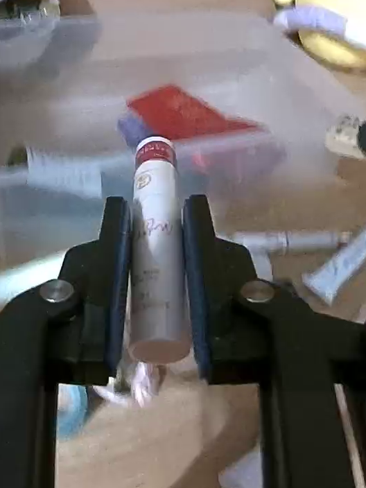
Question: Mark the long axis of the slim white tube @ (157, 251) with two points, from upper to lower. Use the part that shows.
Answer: (155, 136) and (160, 364)

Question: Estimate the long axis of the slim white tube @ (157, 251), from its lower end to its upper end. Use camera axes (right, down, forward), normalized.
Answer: (-0.06, -0.72, 0.69)

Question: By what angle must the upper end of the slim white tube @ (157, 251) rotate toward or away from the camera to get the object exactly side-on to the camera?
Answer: turn it toward the camera by 47 deg

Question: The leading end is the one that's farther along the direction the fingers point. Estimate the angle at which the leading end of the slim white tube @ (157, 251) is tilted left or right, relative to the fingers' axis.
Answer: 0 deg

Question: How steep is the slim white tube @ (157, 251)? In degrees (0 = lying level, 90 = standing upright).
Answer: 9 deg

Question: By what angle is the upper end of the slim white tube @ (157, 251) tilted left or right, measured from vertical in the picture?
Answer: left by 1 deg

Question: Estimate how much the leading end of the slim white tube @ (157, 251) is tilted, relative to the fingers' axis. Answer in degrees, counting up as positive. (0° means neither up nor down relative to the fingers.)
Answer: 12

